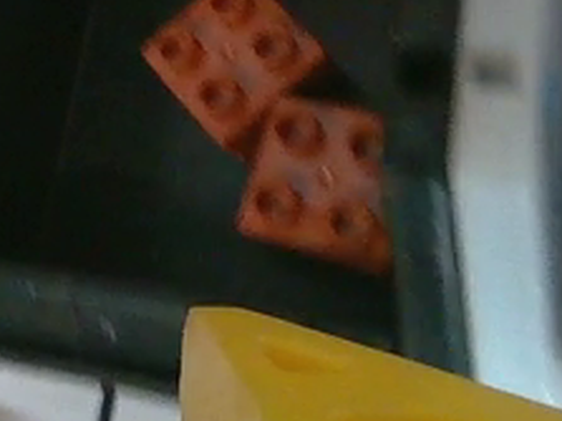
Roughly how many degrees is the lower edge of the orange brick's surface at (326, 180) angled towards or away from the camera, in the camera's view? towards by 16 deg
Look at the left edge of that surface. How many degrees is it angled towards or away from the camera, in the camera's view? away by 19 deg
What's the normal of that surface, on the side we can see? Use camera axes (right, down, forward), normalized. (-0.35, -0.24, -0.91)
